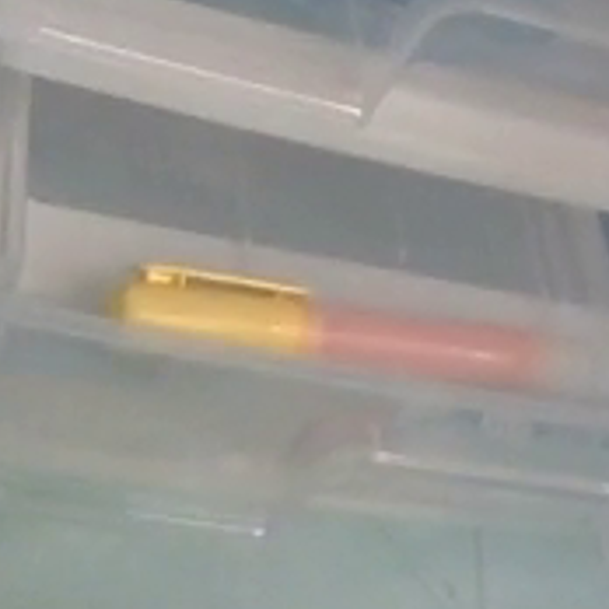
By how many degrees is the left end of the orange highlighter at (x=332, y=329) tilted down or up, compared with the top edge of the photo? Up by 11°
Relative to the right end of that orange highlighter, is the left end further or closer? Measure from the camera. Closer
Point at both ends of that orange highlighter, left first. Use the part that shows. (x=117, y=289) and (x=544, y=370)
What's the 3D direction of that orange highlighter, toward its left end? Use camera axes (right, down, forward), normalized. x=-0.91, y=-0.18, z=-0.38
